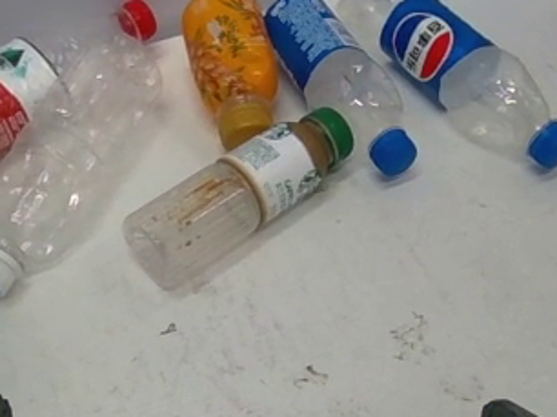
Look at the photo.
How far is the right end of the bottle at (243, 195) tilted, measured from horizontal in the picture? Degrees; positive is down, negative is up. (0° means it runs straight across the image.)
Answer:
-34
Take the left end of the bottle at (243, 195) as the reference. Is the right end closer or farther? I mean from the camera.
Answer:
farther
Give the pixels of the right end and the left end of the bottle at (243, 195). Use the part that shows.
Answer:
(348, 124) and (141, 264)
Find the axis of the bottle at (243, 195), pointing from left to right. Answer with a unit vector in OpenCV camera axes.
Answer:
x=0.75, y=-0.52, z=0.40
